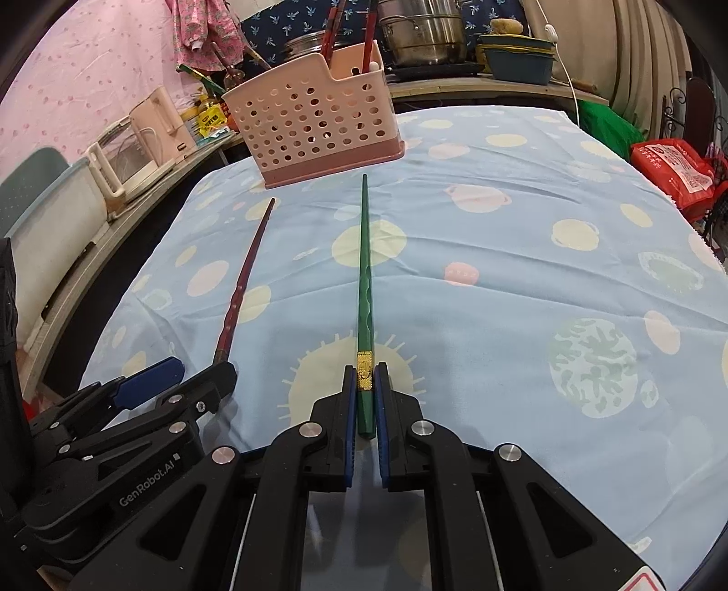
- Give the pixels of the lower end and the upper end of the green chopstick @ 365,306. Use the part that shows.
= 366,438 and 364,174
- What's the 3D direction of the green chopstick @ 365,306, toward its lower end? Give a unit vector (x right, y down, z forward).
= [0.00, 0.73, -0.69]
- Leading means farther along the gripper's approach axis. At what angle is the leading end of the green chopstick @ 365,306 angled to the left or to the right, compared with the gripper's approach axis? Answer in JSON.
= {"direction": "none", "degrees": 0}
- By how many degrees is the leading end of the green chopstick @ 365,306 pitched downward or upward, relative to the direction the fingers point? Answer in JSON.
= {"direction": "up", "degrees": 34}
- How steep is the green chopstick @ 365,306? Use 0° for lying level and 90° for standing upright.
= 1°.
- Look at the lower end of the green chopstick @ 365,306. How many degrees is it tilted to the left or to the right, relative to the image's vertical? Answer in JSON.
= {"direction": "none", "degrees": 0}
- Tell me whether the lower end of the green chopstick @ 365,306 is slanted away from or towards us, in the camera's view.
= Towards.
